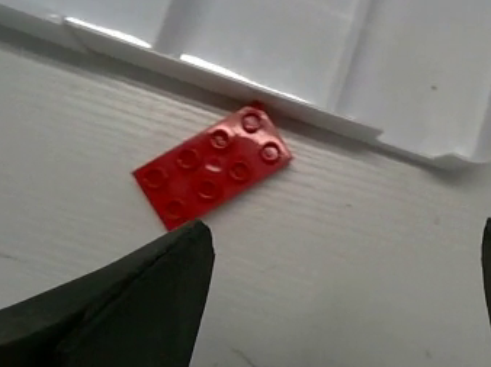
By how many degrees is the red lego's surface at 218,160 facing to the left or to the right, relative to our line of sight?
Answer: 6° left.
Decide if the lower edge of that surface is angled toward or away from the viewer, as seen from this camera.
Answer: Toward.
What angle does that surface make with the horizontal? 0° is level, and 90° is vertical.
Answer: 5°.
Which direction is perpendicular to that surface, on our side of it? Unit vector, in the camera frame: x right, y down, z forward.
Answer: x=-0.06, y=-0.12, z=-0.99
